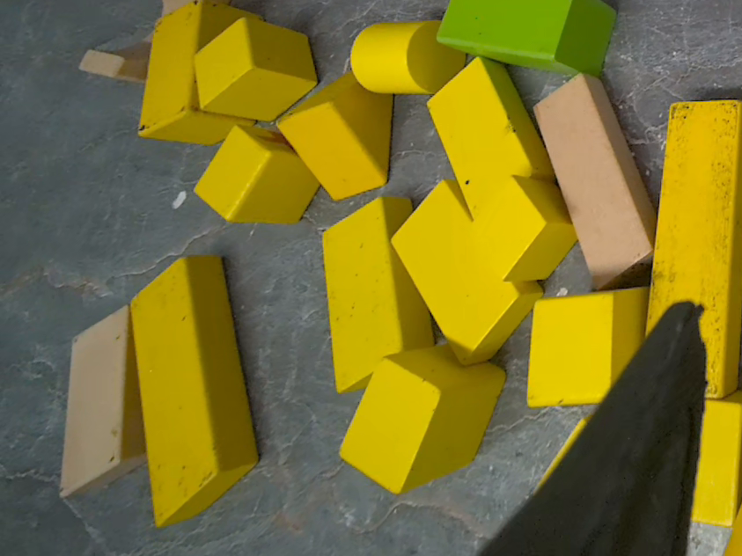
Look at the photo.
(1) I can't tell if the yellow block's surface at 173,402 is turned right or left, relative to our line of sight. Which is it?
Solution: left
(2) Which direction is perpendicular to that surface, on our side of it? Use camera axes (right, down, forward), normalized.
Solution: [-0.74, -0.07, -0.67]
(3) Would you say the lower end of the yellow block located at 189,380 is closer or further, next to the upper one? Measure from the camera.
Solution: closer
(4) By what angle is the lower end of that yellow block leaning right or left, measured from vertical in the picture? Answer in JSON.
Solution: {"direction": "right", "degrees": 7}
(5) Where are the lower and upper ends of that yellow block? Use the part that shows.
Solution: 206,509 and 174,260
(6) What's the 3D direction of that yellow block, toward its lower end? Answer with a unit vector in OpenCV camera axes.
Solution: [0.30, 0.85, -0.43]
